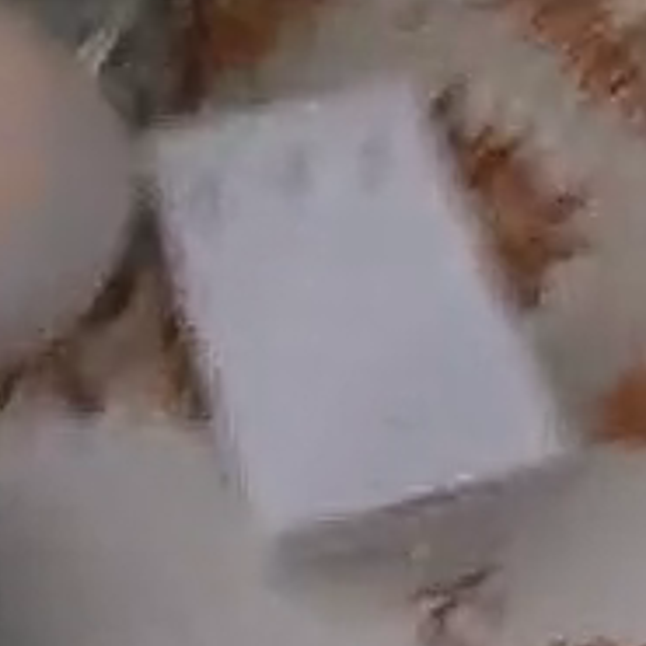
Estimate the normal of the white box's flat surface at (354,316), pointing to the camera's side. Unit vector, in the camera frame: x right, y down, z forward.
[0.07, -0.54, -0.84]
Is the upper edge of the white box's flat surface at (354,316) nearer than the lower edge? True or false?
False
